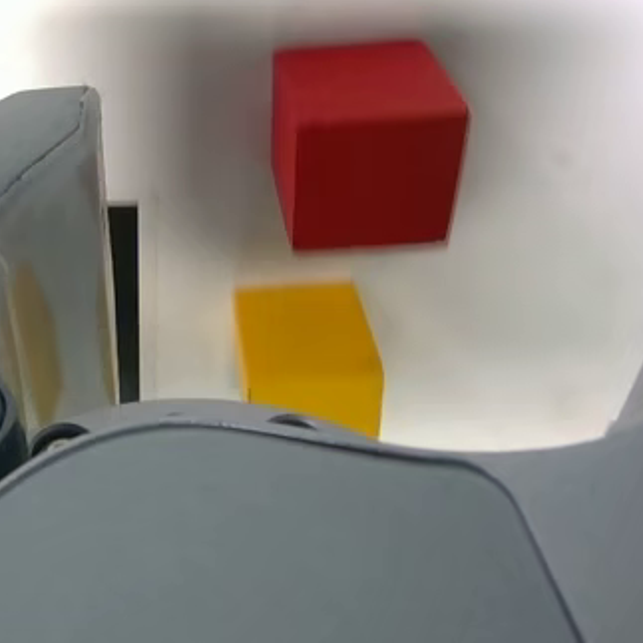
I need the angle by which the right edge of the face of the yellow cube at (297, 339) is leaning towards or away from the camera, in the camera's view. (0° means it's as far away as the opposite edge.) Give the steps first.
Normal (right, down, forward): [0.07, -0.59, -0.81]
Result: 3 degrees away from the camera

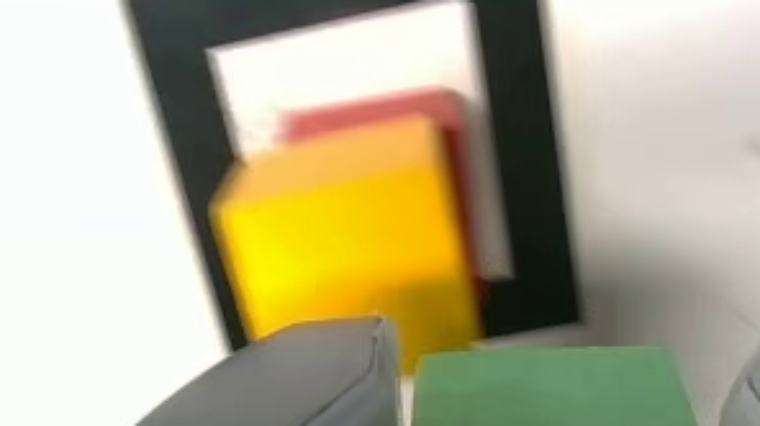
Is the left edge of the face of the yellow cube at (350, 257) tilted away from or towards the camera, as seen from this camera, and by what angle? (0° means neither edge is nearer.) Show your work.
Normal (right, down, forward): [-0.02, 0.23, -0.97]
Result: 3 degrees away from the camera

